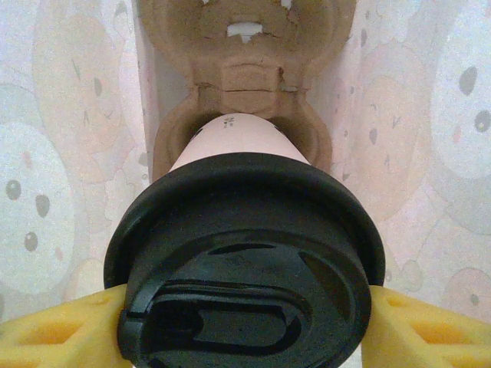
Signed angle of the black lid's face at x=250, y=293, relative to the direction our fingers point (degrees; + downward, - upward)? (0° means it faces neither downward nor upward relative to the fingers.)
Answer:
1
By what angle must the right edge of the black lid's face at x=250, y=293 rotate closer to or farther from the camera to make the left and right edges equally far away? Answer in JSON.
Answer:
{"turn": "closer", "degrees": 4}
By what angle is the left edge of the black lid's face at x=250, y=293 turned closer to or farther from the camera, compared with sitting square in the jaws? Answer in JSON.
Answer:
{"direction": "closer", "degrees": 3}
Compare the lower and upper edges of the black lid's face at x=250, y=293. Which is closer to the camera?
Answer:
Upper.
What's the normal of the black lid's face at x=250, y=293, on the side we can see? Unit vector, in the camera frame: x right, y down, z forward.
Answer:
x=0.03, y=0.42, z=-0.90
